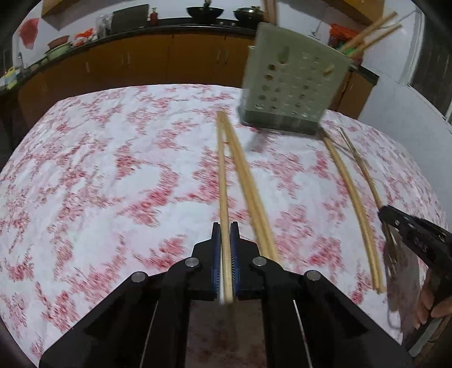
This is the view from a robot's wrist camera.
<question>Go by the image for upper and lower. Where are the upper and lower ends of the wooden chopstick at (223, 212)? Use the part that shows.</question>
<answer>(219, 120) and (229, 303)</answer>
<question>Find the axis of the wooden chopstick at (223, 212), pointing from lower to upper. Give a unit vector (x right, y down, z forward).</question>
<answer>(-0.05, -0.74, 0.67)</answer>
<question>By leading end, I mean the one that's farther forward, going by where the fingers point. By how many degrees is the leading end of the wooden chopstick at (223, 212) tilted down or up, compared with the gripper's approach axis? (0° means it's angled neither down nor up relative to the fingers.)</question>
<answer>32° up</answer>
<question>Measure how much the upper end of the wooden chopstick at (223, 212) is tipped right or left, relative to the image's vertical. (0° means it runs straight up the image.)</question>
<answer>3° left</answer>
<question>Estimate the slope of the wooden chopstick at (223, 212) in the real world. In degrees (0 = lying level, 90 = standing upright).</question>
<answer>4°</answer>
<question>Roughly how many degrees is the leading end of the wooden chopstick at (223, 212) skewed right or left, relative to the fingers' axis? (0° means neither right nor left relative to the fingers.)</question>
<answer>3° left</answer>
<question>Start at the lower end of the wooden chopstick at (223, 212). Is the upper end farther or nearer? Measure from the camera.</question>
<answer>Farther</answer>
